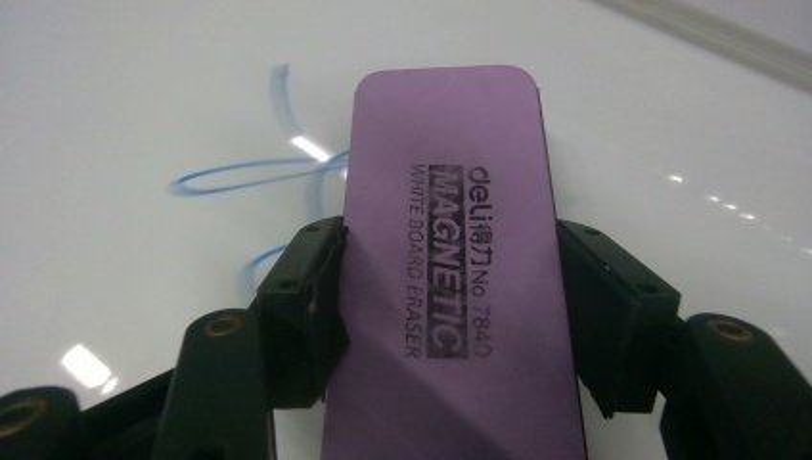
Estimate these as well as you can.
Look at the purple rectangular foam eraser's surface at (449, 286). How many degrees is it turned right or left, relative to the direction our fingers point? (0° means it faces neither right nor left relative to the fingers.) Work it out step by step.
Normal (right, down, forward): (-0.09, -0.33, -0.94)
Fingers: (-0.01, -0.31, 0.95)
Result: 7 deg left
